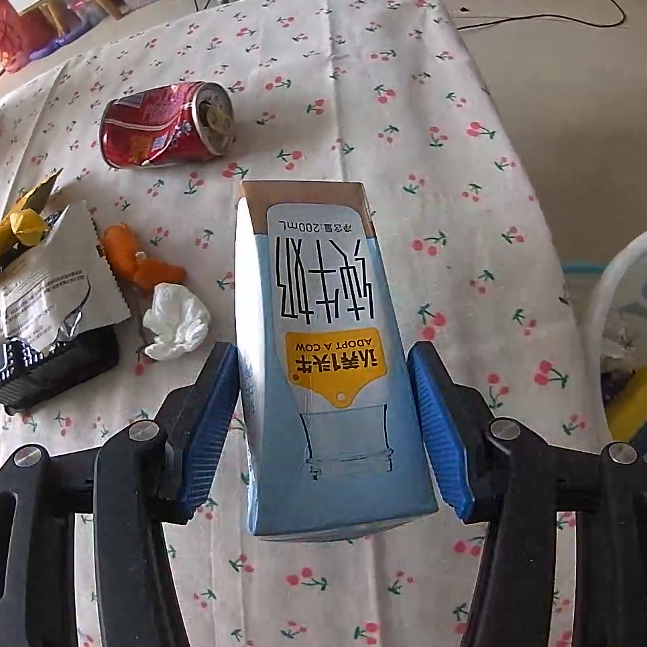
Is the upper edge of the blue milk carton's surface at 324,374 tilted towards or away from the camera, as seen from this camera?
away
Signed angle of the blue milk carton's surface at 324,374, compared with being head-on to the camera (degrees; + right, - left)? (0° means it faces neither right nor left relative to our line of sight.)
8
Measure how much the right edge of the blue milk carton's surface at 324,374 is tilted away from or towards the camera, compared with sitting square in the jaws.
7 degrees away
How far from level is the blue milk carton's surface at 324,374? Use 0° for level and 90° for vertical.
23 degrees
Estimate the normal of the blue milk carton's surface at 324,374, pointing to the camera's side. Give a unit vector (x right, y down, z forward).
x=0.13, y=-0.46, z=-0.88
